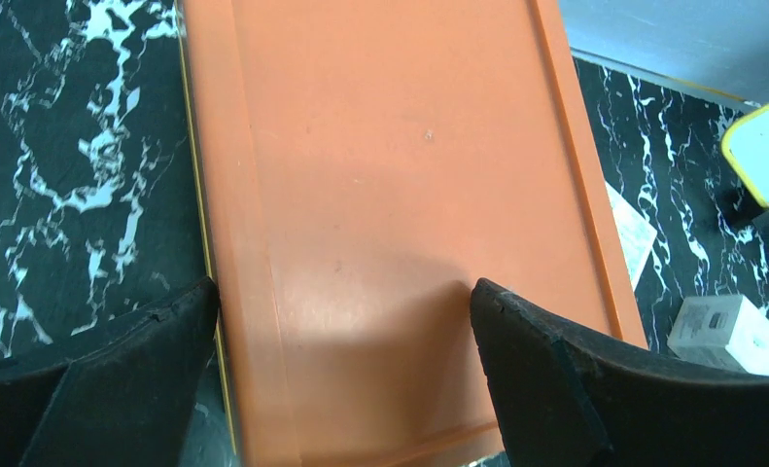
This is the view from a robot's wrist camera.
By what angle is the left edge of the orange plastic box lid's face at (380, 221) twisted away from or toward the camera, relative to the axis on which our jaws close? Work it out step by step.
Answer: Normal (right, down, forward): [0.48, -0.19, -0.86]
Line between the fingertips: [1.00, 0.00, 0.09]
Result: 24 deg toward
